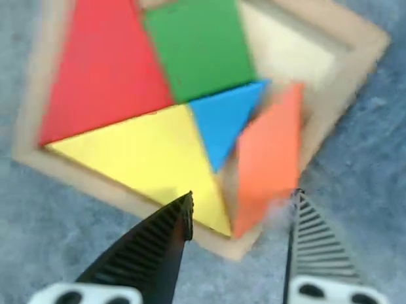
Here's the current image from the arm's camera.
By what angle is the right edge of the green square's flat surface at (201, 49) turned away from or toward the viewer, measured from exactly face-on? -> toward by 6°
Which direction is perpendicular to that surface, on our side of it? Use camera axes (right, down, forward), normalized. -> x=-0.11, y=0.35, z=-0.93
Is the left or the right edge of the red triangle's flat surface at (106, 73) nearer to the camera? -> right
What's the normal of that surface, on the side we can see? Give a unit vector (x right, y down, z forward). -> x=-0.13, y=0.35, z=-0.93
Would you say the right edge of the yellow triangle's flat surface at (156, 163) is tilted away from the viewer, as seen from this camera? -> nope
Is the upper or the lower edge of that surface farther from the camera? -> lower
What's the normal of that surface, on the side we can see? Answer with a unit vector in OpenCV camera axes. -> x=-0.13, y=0.37, z=-0.92
